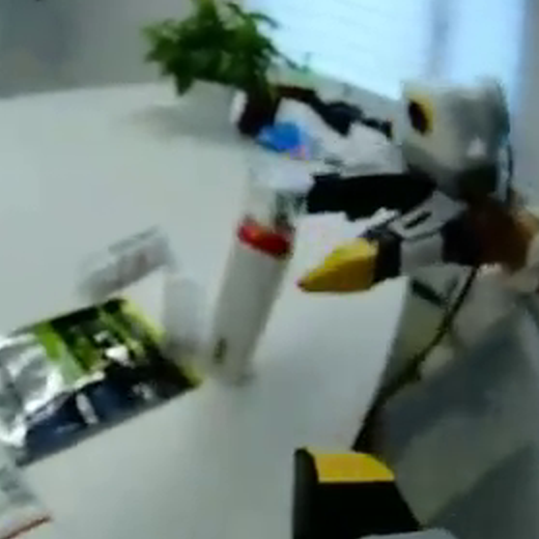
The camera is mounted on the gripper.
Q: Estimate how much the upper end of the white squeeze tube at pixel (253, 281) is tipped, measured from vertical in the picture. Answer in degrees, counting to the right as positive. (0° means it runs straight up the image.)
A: 17
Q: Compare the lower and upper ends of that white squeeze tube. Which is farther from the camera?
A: Lower.
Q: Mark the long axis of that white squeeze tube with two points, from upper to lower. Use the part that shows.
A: (279, 182) and (219, 379)
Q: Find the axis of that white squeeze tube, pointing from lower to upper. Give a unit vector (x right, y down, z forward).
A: (0.28, -0.87, -0.41)
